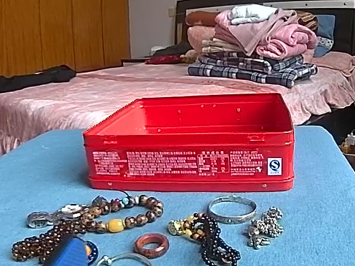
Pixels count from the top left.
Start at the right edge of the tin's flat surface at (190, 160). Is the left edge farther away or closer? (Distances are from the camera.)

farther away

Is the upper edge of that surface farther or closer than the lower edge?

closer

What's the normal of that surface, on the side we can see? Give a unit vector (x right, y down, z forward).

(-0.21, 0.25, -0.94)

